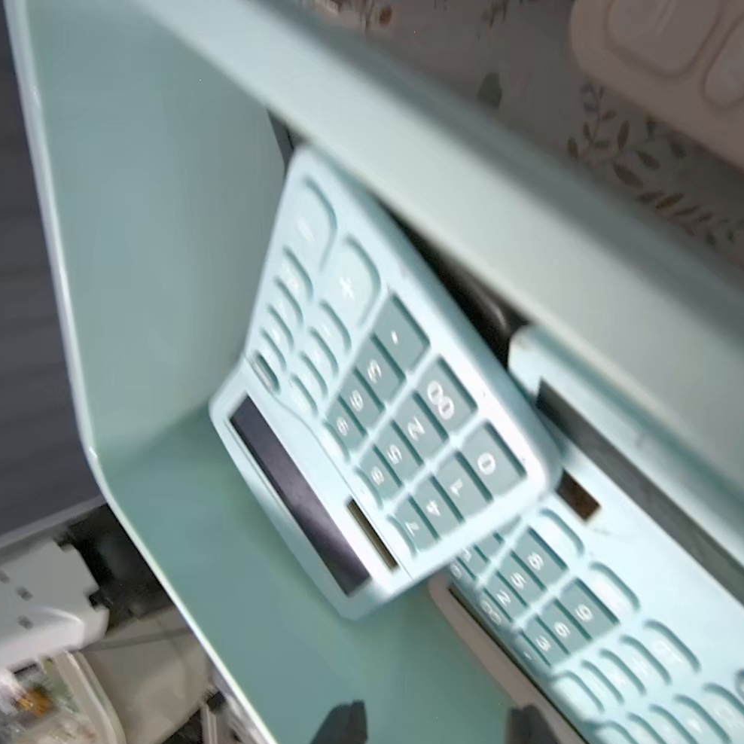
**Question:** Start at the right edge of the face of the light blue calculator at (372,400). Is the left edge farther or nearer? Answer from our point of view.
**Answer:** Farther.

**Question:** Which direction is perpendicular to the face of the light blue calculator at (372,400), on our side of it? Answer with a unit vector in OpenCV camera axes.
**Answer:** (-0.72, 0.33, -0.61)

